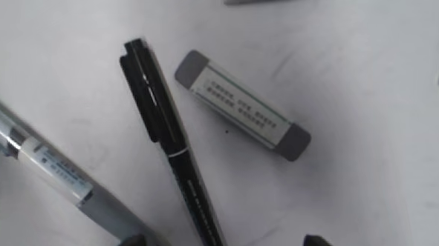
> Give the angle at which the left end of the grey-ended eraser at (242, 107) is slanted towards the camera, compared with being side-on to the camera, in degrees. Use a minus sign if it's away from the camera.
9
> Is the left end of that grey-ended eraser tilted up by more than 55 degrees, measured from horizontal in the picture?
no
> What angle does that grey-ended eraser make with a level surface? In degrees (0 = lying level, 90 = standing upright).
4 degrees
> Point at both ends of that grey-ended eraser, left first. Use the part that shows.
(180, 62) and (303, 150)
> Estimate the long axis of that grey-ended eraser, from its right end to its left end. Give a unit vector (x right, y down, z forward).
[-0.82, -0.57, -0.12]
